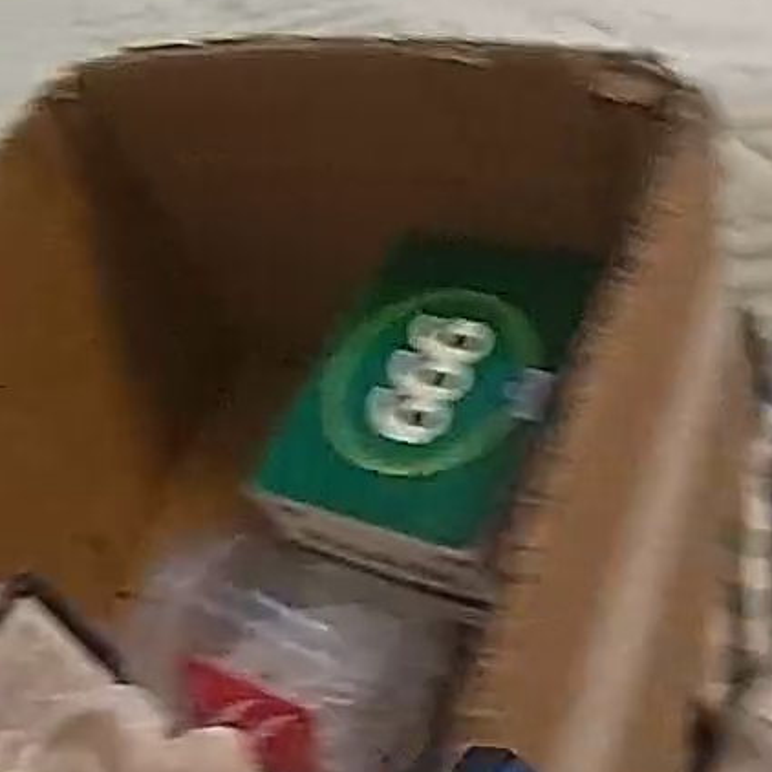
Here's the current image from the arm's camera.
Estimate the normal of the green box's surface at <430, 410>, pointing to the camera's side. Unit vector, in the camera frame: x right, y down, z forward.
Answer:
x=-0.37, y=-0.55, z=-0.75
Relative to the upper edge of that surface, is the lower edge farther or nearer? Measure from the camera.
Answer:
Nearer
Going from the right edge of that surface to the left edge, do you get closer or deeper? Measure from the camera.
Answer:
Deeper
